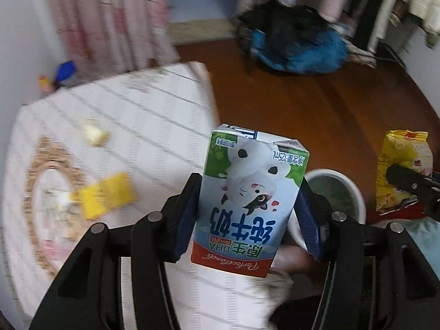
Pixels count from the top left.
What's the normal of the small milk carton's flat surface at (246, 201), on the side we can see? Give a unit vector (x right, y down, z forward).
x=-0.17, y=0.24, z=-0.96
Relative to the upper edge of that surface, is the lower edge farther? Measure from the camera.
Yes.
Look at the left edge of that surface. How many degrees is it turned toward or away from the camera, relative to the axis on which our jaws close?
Away by 3°.
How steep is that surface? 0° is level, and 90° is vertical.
38°.
